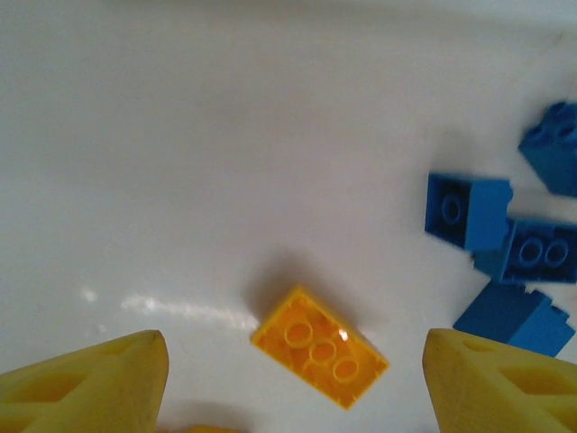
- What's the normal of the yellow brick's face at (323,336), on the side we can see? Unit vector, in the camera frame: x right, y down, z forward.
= (0.19, 0.24, -0.95)
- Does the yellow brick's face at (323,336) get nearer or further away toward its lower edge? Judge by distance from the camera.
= further away
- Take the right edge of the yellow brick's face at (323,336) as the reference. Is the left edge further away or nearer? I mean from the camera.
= nearer
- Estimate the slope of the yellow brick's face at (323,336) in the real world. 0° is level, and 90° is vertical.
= 1°
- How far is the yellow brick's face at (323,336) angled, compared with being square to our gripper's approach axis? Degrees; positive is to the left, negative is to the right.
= -12
